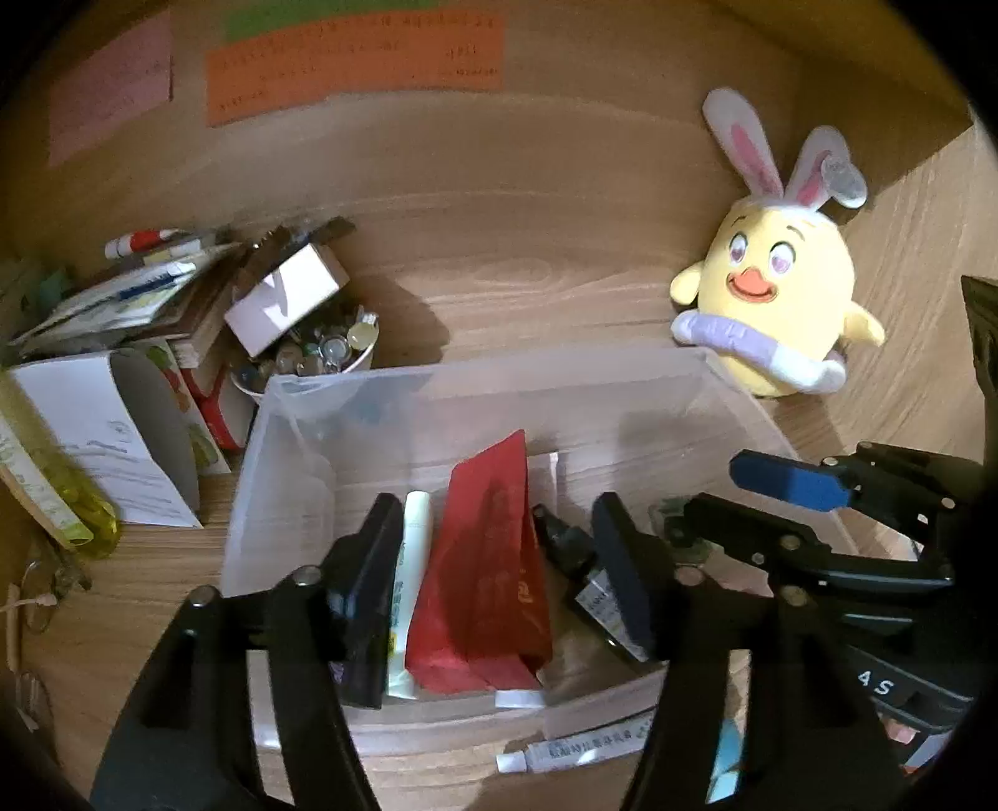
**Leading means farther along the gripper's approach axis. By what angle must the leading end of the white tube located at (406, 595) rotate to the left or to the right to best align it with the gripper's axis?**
turn it left by 4°

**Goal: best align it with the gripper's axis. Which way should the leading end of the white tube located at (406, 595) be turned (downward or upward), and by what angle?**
turn it down by 28°

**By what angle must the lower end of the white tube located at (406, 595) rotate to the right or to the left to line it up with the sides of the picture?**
turn it right by 10°

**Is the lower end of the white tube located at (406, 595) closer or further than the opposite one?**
closer

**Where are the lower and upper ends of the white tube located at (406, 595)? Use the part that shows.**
(390, 697) and (425, 492)

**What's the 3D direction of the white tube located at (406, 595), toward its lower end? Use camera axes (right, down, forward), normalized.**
[-0.05, 0.69, -0.73]

